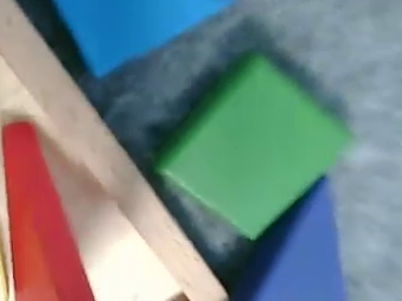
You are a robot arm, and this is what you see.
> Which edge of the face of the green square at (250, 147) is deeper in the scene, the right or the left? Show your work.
Normal (right, down, forward): (0.26, 0.34, -0.91)
Result: right
